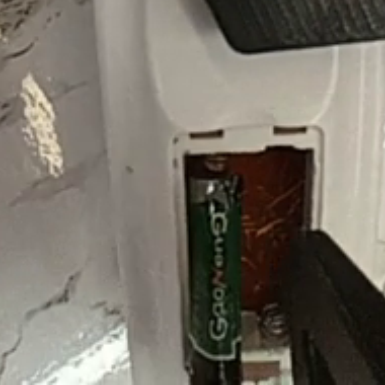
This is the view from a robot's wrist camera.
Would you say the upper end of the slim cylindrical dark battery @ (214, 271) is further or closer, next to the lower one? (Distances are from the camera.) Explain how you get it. Ends: upper (210, 158); lower (216, 384)
Axis, lower to upper (right, down, forward): [-0.05, -0.95, -0.31]
Result: closer
